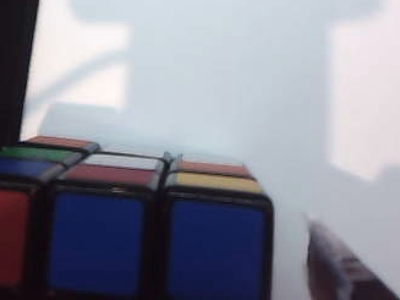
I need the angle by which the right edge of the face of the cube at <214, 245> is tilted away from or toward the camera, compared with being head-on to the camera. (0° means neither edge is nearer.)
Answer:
1 degree away from the camera
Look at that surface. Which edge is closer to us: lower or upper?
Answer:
The upper edge
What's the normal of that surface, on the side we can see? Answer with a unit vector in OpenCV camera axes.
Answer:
[0.00, 0.07, -1.00]
